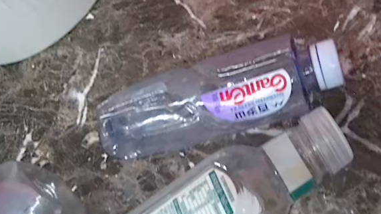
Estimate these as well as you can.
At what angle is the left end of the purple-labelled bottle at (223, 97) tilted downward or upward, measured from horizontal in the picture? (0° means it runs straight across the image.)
18° downward
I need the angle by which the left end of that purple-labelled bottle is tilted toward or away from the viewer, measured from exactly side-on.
18° away from the viewer
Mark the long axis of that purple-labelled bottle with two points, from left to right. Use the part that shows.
(99, 137) and (339, 59)
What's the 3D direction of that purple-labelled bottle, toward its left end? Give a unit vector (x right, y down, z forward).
[-0.90, 0.27, 0.35]
